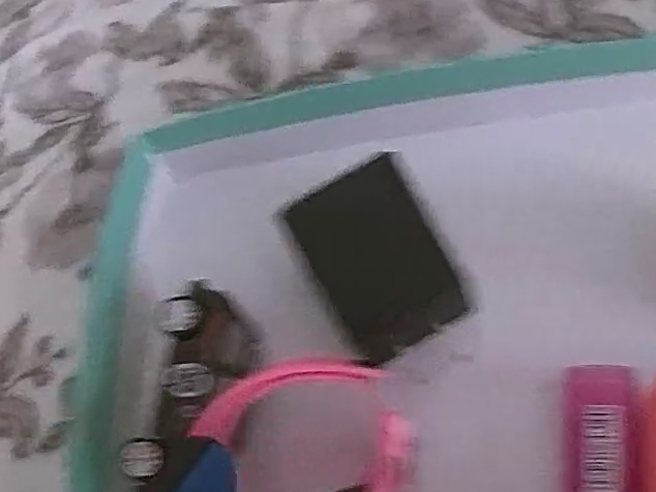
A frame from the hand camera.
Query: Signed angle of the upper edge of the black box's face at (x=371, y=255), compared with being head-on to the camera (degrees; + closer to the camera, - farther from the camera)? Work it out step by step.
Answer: Normal (right, down, forward): (-0.27, -0.41, -0.87)
Result: -24
